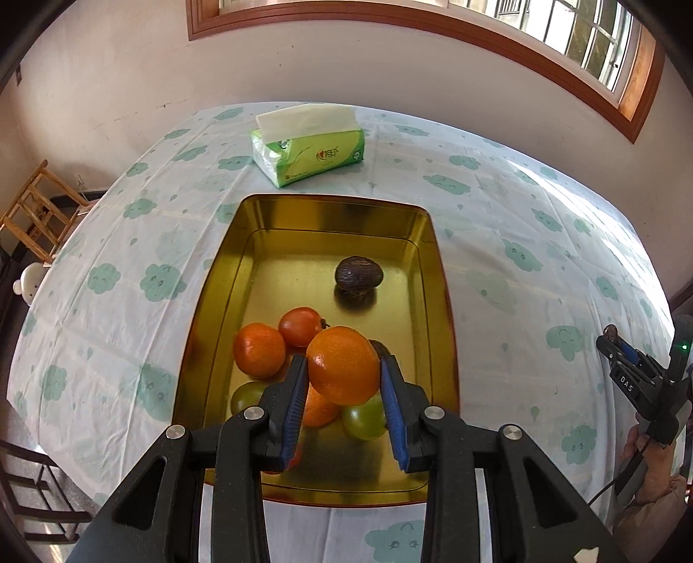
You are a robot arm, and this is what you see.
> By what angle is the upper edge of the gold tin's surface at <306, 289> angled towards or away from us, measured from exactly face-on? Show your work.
Normal (right, down, forward): (0.08, -0.55, -0.83)
Result: Away from us by 31°.
